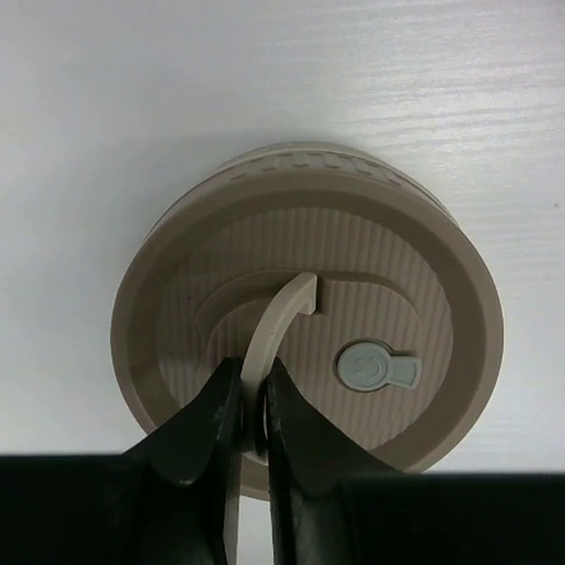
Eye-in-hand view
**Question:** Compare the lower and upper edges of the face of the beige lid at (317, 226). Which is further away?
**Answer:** Lower

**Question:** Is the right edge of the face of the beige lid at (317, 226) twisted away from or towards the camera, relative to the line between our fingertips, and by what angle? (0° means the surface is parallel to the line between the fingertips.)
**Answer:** Towards by 5°

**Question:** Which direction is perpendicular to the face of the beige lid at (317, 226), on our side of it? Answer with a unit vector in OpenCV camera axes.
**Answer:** (-0.05, 0.32, -0.95)

